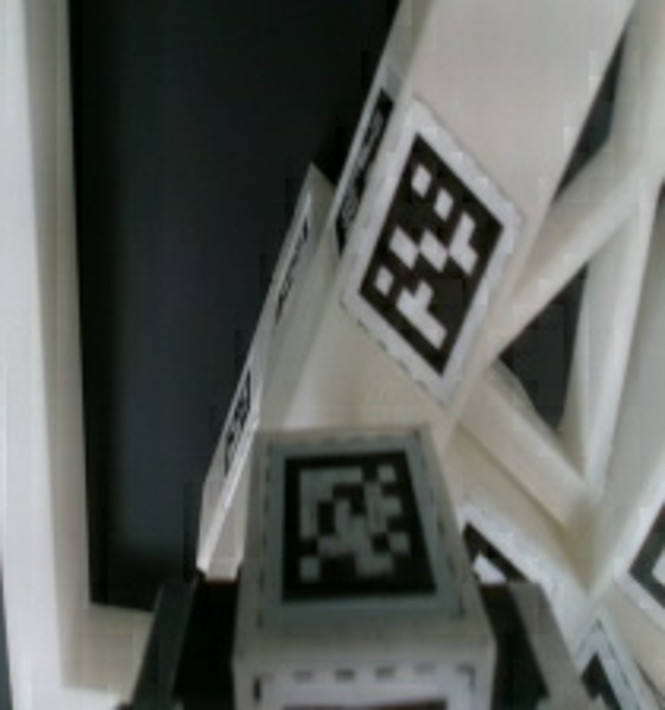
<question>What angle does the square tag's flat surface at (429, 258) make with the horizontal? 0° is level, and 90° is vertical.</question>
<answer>3 degrees</answer>
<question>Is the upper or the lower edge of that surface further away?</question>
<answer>lower</answer>
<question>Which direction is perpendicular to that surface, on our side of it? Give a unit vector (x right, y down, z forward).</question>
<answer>(0.03, 0.37, -0.93)</answer>
